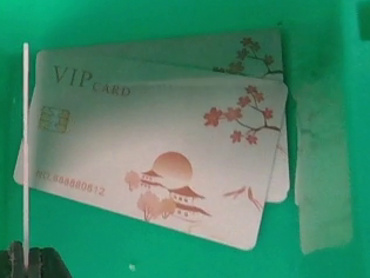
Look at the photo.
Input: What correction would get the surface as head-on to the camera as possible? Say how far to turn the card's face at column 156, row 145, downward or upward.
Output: turn it downward by 5°
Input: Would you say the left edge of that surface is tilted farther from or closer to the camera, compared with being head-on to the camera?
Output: farther from the camera
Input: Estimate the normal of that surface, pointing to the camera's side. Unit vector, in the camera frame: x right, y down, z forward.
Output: [-0.09, -0.10, -0.99]
